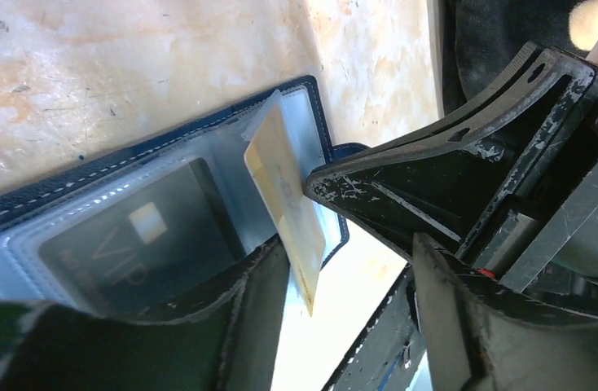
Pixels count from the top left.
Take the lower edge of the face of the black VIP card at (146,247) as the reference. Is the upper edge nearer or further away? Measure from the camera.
nearer
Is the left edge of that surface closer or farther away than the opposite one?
closer
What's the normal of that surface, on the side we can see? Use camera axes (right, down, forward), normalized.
(0.76, 0.10, -0.65)
